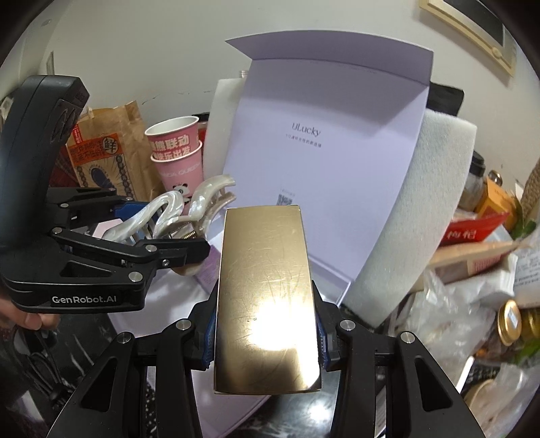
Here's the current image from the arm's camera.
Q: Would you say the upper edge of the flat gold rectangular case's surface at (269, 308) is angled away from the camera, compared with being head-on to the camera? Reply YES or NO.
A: YES
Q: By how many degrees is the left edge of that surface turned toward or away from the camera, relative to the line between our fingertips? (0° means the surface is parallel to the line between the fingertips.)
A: 3° away from the camera
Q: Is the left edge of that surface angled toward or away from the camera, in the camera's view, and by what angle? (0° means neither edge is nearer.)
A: 2° away from the camera
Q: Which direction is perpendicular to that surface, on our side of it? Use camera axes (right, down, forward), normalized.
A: [-0.04, -0.63, -0.78]
